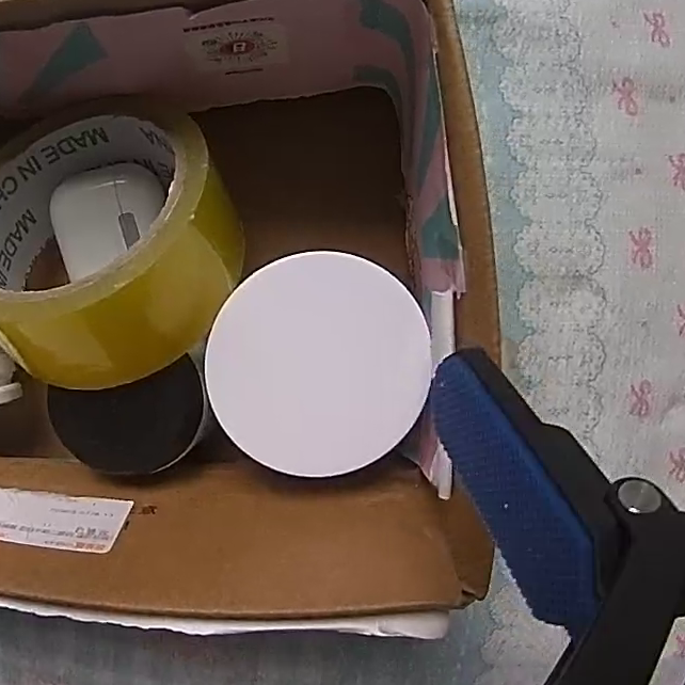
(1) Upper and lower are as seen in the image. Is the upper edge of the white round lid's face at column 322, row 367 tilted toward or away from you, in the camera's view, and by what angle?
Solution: 7° toward.
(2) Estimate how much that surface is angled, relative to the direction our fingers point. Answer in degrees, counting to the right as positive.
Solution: -16
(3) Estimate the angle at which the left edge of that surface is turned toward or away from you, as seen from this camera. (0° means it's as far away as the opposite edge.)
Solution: 1° toward.
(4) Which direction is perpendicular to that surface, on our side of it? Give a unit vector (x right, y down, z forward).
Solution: x=0.04, y=0.08, z=-1.00
